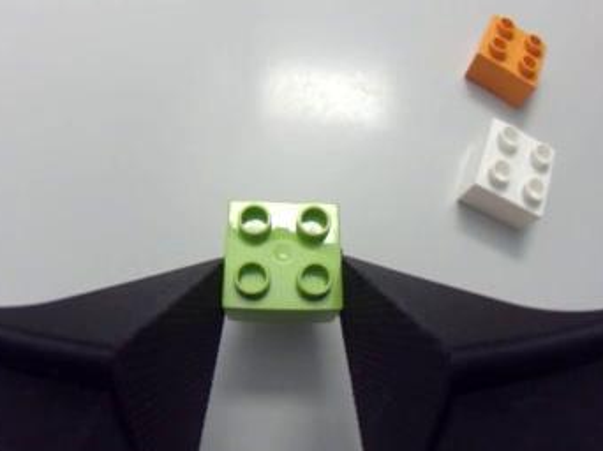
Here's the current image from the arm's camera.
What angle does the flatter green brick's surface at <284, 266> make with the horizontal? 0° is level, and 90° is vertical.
8 degrees.
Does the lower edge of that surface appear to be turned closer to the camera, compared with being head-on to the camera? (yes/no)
Yes.
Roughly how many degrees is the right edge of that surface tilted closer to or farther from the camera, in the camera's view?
Farther by 2 degrees.
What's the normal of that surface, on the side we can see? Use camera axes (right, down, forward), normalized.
[0.07, -0.37, -0.93]
